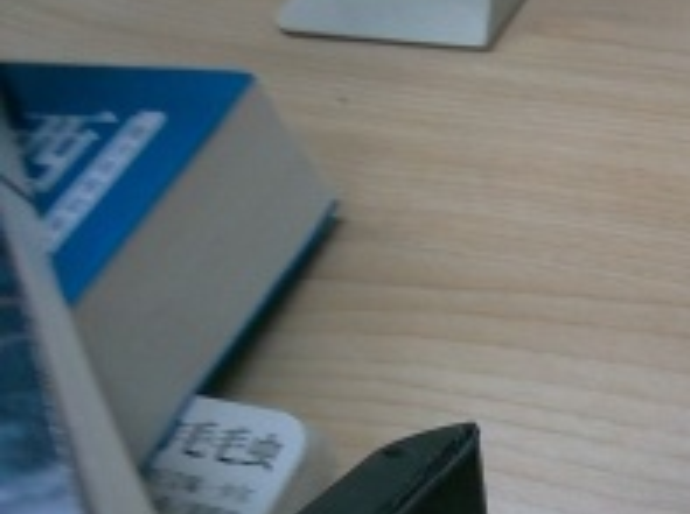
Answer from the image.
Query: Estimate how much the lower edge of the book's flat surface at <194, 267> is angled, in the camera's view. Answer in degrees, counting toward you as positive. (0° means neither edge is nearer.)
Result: -6
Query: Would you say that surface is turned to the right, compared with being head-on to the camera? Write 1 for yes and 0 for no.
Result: 1
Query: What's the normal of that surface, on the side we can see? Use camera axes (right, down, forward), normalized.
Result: (0.79, 0.08, -0.60)
